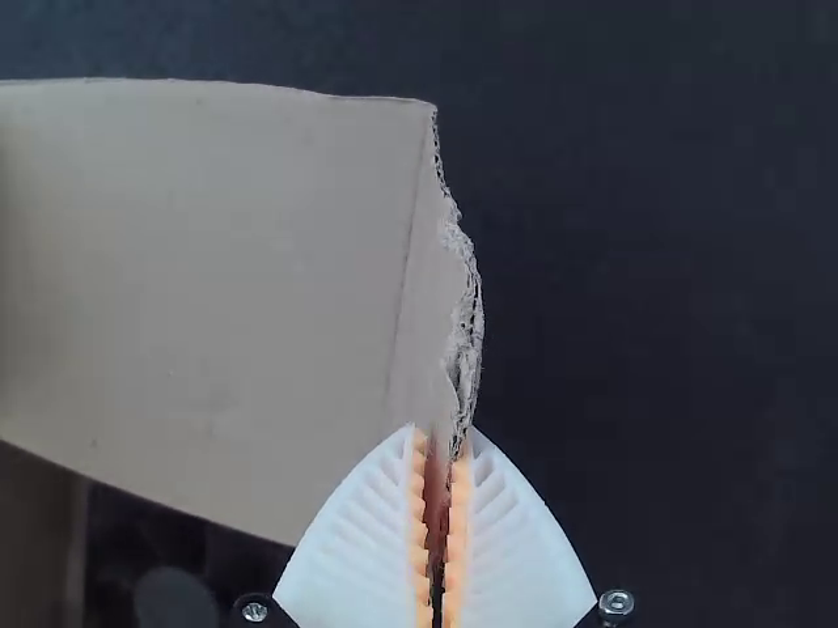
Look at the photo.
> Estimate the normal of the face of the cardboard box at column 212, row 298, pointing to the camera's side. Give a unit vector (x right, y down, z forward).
[-0.18, 0.00, -0.98]
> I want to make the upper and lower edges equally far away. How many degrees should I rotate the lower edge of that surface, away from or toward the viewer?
turn it 1° away from the viewer
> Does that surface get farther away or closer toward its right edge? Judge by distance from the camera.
closer
